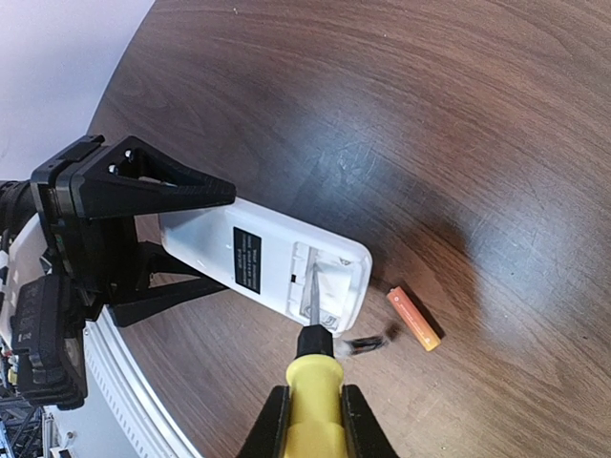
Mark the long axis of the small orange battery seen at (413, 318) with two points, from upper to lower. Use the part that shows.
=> (391, 289) and (435, 347)
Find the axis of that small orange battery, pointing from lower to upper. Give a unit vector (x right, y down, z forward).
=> [-0.54, -0.74, 0.41]
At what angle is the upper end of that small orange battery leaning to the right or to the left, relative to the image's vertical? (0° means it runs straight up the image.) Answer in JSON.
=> {"direction": "left", "degrees": 37}
